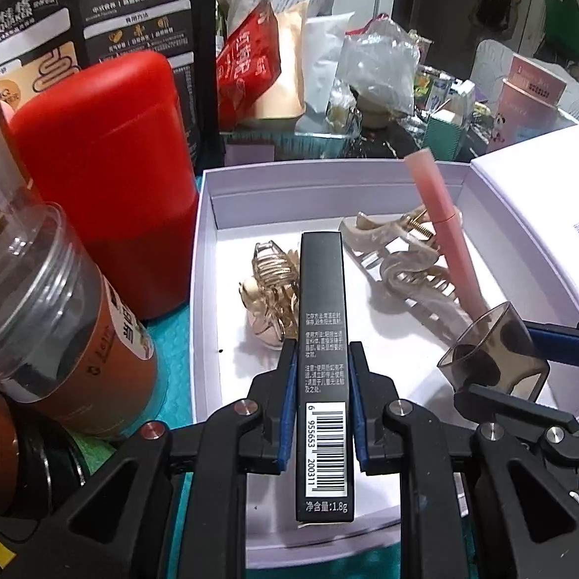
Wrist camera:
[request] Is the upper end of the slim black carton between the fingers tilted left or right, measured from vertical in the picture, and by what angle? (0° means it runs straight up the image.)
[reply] 0 degrees.
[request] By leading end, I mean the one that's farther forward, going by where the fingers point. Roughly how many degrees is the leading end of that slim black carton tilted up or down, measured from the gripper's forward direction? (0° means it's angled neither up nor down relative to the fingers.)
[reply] Up by 41 degrees.
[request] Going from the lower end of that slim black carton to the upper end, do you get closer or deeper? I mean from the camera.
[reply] Deeper.
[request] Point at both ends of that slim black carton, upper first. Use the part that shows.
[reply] (321,231) and (323,523)
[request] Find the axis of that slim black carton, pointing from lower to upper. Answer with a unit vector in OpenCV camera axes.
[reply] [0.05, -0.87, 0.50]
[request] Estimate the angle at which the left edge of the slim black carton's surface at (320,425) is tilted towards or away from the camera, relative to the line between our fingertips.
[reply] Away from the camera by 2 degrees.
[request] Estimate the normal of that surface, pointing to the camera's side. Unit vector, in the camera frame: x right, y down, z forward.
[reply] [-0.11, -0.50, -0.86]
